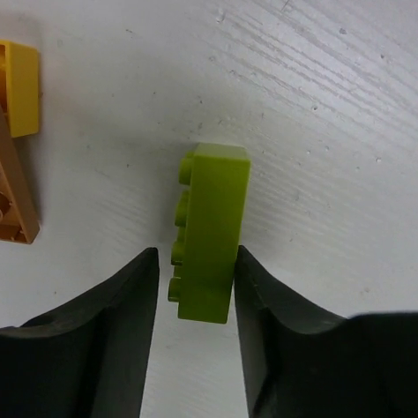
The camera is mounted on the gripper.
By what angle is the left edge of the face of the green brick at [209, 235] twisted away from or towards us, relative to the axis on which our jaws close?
7° away
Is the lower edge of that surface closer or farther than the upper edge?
farther
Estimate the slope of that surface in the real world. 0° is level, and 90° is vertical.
5°
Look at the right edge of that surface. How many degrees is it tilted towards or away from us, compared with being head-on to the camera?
7° towards
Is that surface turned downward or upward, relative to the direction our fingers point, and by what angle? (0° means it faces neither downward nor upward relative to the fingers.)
32° up
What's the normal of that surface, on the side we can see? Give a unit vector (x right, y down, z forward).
x=-0.12, y=0.30, z=-0.95
